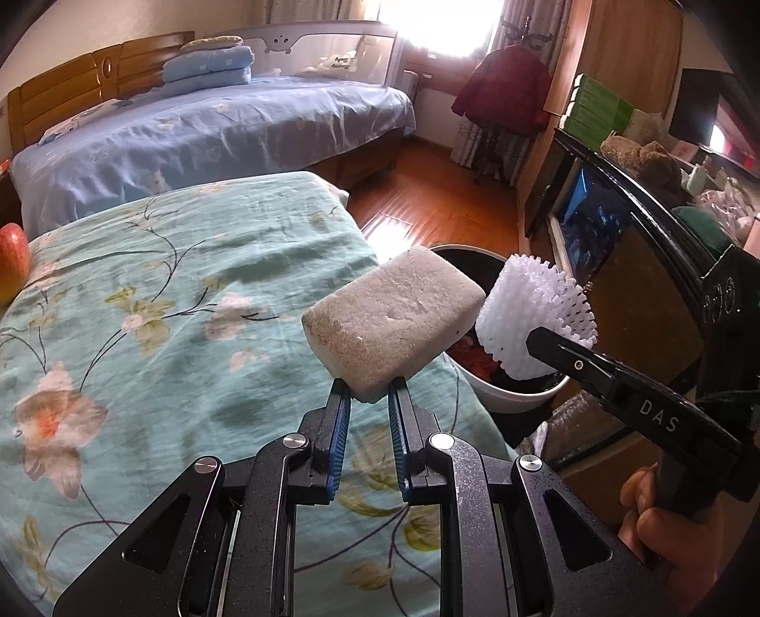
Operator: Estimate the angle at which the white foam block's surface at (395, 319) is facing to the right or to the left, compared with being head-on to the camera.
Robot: to the right by 5°
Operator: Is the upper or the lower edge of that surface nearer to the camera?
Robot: the lower edge
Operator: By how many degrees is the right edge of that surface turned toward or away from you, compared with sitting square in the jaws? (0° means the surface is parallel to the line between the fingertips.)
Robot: toward me by 2°
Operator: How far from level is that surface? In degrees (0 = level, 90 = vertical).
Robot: 10°
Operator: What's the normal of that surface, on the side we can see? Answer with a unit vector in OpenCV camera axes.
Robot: [0.02, -0.61, -0.79]
